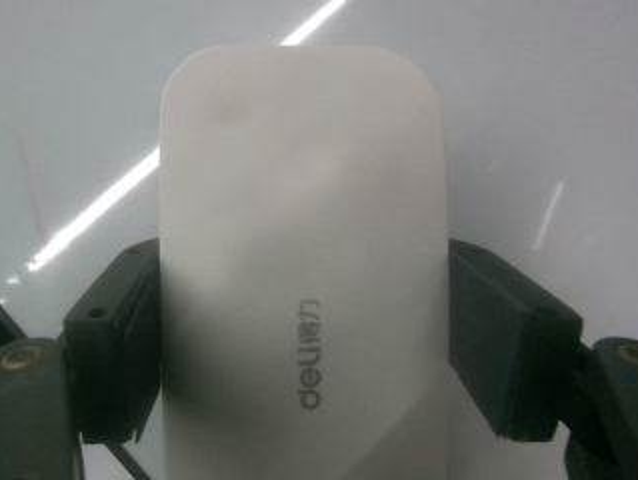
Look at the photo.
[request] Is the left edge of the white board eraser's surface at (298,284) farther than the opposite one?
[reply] No.
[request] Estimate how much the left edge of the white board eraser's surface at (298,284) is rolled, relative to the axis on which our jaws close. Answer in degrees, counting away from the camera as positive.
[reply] -3
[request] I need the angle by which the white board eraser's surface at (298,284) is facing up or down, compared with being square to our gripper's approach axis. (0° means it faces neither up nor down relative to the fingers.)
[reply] Up by 23°.
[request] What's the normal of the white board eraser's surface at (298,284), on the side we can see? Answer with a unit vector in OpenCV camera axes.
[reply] x=0.18, y=-0.09, z=-0.98
